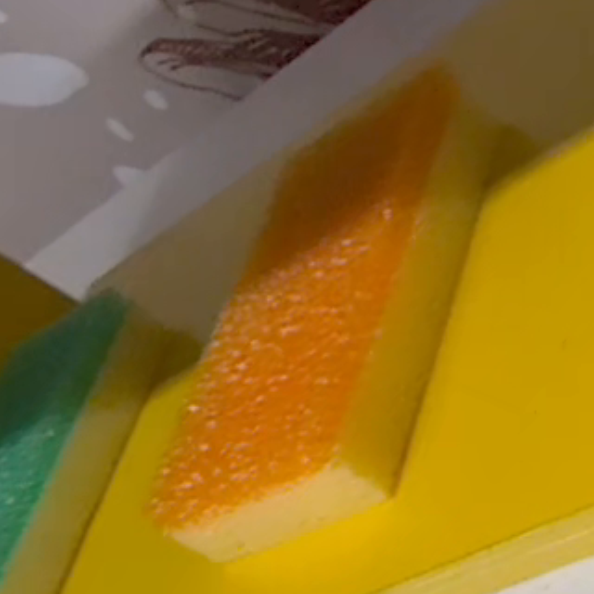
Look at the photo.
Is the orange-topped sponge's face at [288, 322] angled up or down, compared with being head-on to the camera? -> up
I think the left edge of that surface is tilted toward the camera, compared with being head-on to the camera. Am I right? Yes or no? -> no
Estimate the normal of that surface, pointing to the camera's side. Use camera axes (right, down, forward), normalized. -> x=-0.77, y=-0.53, z=-0.37
